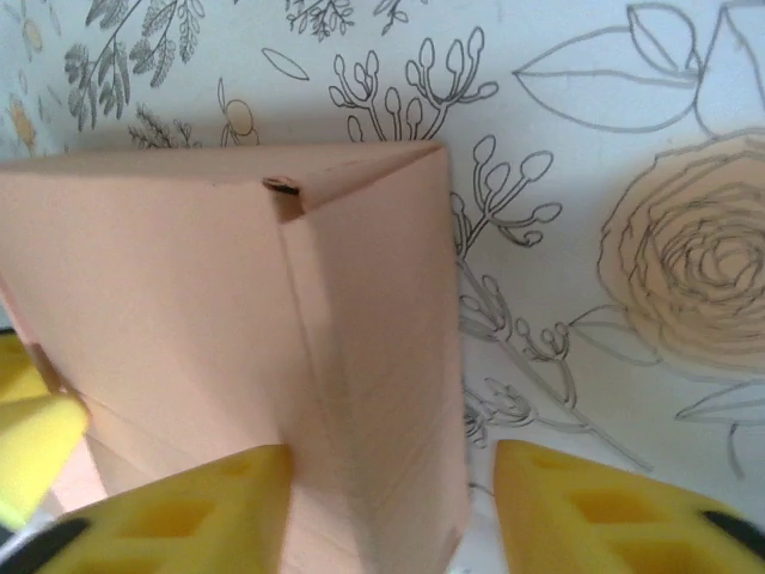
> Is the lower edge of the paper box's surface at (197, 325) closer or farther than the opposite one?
Farther
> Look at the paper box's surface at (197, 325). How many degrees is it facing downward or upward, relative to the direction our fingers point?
Down by 5 degrees
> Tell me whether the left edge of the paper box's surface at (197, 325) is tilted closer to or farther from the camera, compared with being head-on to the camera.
Farther
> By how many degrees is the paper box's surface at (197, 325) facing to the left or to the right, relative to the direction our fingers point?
Left by 35 degrees
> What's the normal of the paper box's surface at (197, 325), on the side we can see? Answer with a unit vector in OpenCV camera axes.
[-0.56, 0.42, -0.71]
